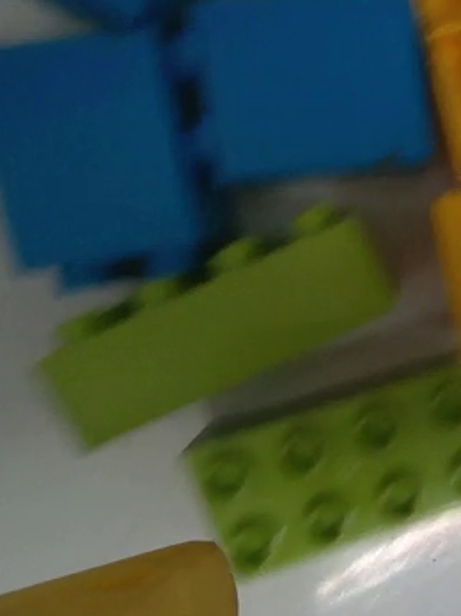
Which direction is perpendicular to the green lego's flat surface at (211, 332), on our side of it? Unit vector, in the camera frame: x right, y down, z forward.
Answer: x=-0.25, y=0.14, z=-0.96
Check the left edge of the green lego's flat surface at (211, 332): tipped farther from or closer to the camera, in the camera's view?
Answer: Farther.
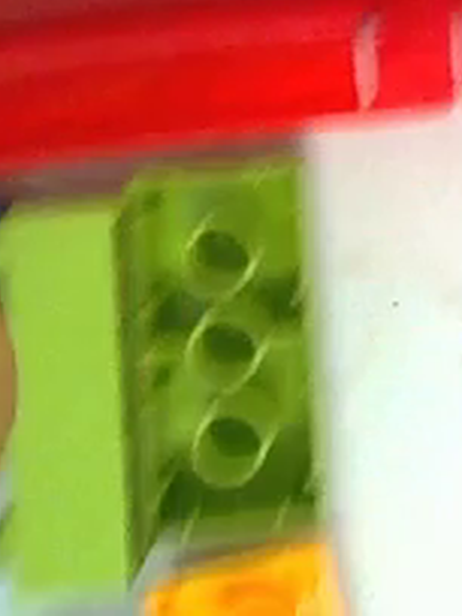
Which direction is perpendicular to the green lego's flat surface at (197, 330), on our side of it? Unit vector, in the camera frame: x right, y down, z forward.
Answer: x=-0.05, y=0.21, z=-0.98
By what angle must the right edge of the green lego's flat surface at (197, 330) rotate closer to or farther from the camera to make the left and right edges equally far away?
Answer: Turn it farther from the camera by 4°.
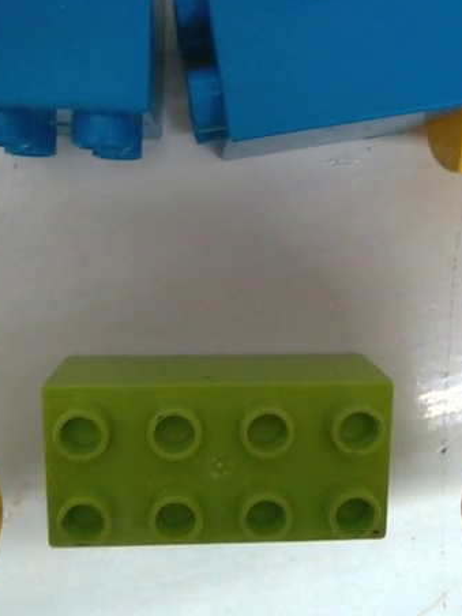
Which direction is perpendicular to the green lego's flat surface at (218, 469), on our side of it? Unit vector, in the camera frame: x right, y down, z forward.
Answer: x=0.06, y=0.14, z=-0.99
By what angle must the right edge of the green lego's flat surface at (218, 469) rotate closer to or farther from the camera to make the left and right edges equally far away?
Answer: Turn it closer to the camera by 3°.
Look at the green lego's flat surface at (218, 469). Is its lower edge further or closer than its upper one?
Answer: Further.
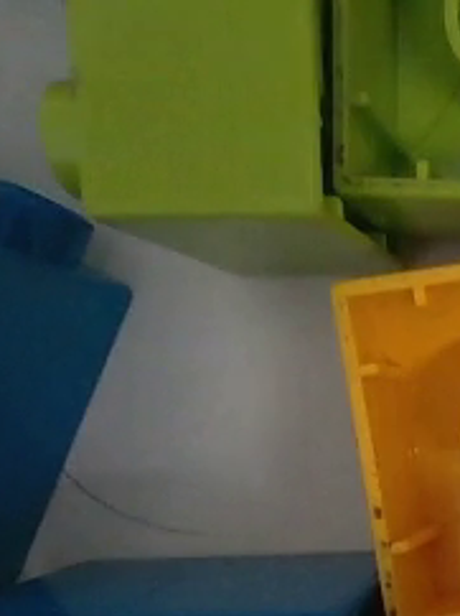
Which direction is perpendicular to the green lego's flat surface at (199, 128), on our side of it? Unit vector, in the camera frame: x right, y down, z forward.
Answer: x=-0.35, y=-0.07, z=-0.93
